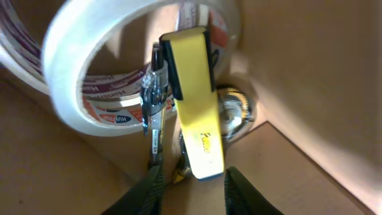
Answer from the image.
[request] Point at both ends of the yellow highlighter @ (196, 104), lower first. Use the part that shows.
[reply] (211, 177) and (181, 30)
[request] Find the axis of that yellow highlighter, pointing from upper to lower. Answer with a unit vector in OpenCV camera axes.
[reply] (0.18, 0.78, 0.60)
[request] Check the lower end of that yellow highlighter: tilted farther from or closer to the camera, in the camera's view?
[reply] farther from the camera
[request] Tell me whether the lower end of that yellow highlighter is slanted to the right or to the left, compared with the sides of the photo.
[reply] to the right
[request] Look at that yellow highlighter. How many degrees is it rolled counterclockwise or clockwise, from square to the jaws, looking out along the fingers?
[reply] counterclockwise by 11°
